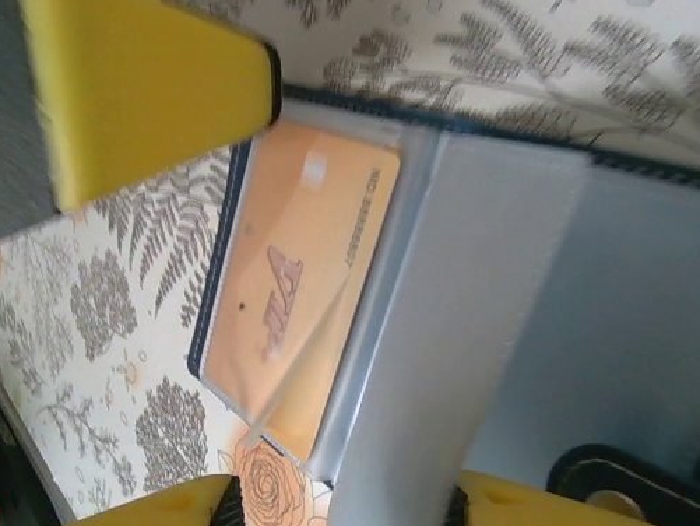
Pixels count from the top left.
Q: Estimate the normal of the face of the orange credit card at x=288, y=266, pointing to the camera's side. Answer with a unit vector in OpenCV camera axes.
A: x=-0.66, y=-0.05, z=-0.75
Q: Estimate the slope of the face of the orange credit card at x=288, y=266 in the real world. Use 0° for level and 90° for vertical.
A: 1 deg.
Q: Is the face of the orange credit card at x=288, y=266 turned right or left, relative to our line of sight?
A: Left.
